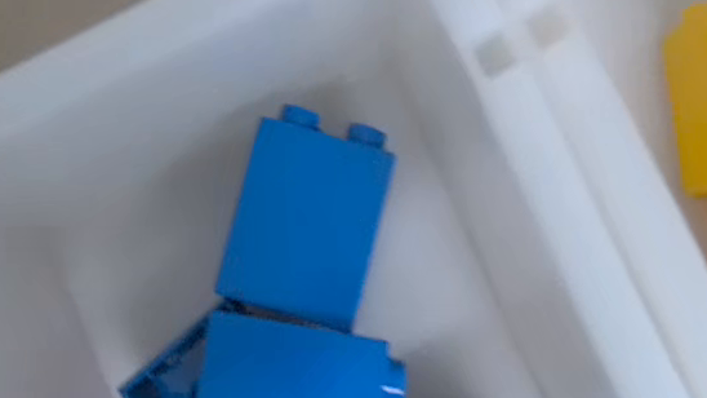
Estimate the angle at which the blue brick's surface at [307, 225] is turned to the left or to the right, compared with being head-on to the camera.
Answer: 3° left
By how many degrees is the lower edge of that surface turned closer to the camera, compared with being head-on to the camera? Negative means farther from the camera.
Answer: 3
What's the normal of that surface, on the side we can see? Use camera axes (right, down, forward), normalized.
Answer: (0.00, -0.08, -1.00)
